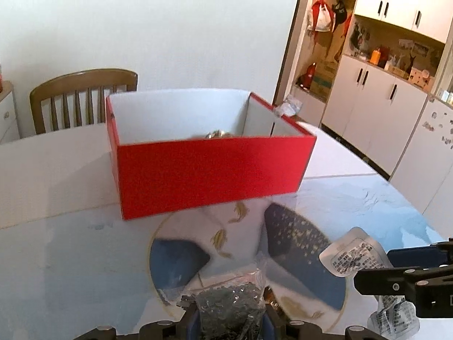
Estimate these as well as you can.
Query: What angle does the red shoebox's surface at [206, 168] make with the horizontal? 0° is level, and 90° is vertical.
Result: 87°
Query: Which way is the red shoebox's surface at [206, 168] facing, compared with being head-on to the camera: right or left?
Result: Right
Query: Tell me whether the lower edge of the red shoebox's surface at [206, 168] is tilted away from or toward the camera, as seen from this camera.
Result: Away from the camera
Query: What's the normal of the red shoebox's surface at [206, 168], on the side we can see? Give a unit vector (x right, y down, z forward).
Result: [0.40, 0.57, -0.72]
